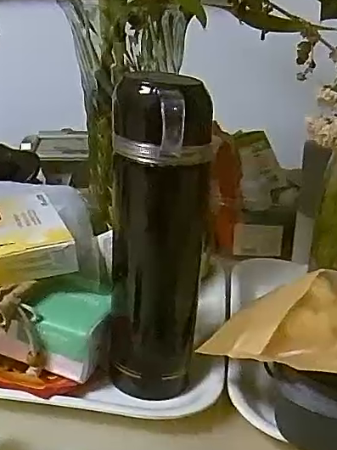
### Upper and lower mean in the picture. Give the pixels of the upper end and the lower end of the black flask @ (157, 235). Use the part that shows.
(161, 72) and (145, 400)

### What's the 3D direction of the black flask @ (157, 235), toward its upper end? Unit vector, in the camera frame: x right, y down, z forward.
x=0.08, y=-0.91, z=-0.41

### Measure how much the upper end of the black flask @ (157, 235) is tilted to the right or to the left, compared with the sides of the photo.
3° right

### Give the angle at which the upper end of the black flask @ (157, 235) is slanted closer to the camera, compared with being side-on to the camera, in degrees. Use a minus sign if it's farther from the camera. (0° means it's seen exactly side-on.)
27

